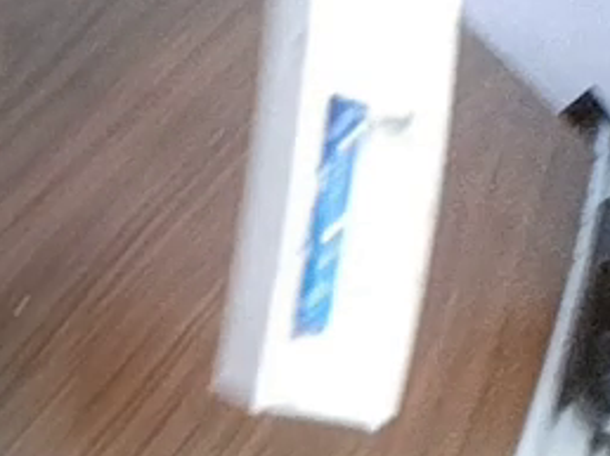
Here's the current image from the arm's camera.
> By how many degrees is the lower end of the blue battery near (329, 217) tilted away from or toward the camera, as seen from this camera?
9 deg toward.
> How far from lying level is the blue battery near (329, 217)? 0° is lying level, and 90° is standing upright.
32 deg.
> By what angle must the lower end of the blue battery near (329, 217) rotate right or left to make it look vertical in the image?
Turn it 9 deg right.
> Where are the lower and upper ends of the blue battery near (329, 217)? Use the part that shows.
(307, 337) and (347, 97)
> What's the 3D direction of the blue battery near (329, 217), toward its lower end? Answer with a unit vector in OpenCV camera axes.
(-0.19, 0.97, -0.14)
